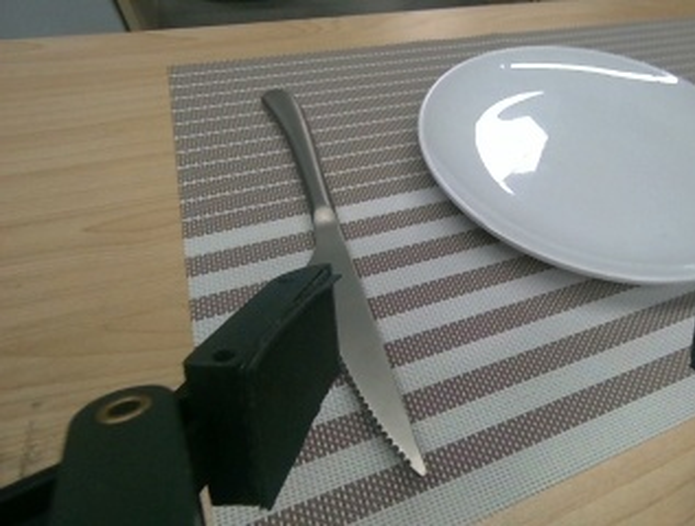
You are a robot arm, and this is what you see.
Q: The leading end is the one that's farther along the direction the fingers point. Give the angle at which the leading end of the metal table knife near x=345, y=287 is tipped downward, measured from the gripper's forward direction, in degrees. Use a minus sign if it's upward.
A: -36
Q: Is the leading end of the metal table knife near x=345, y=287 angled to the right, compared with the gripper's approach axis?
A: no
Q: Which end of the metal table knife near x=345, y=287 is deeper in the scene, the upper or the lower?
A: upper
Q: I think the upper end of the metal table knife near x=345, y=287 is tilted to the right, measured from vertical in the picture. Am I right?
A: no
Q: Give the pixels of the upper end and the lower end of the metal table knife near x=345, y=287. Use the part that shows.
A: x=282, y=88 and x=407, y=481
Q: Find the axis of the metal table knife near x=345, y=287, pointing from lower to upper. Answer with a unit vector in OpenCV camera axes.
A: [-0.24, -0.74, 0.63]
